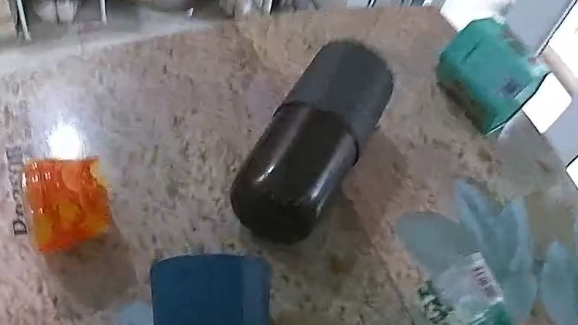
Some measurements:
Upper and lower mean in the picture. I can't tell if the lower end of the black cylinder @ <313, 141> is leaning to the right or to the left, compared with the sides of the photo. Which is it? left
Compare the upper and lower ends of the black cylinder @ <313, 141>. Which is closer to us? lower
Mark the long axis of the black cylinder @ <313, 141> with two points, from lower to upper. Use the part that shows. <251, 231> and <373, 51>
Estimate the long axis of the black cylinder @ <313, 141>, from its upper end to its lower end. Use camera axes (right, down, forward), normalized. [-0.49, 0.70, -0.52]
